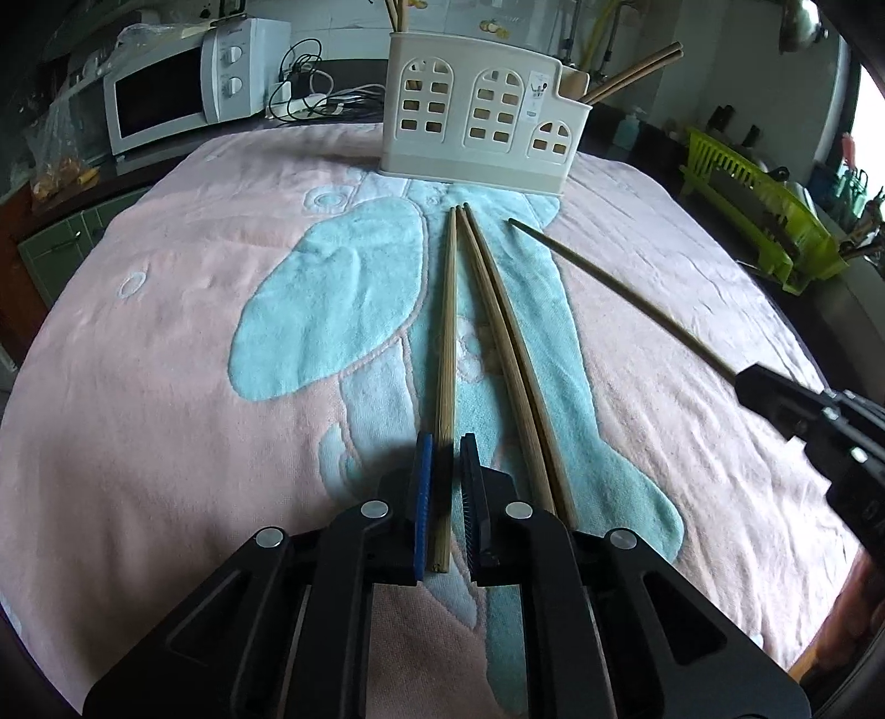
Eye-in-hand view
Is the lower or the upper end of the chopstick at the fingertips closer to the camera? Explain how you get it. Ends: lower <438, 572>; upper <453, 207>
Axis, upper to lower (right, down, forward): [-0.04, 0.79, -0.62]
Result: Lower.
